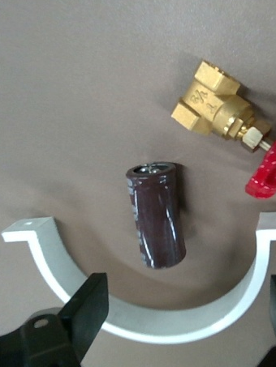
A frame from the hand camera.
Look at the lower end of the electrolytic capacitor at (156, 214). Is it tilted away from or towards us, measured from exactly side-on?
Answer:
away
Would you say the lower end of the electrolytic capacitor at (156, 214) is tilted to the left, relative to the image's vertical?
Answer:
no
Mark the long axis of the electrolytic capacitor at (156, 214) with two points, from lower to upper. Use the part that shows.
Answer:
(165, 267) and (148, 163)
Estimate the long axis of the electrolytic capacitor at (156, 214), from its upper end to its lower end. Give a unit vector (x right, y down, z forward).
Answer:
(0.17, 0.95, 0.27)
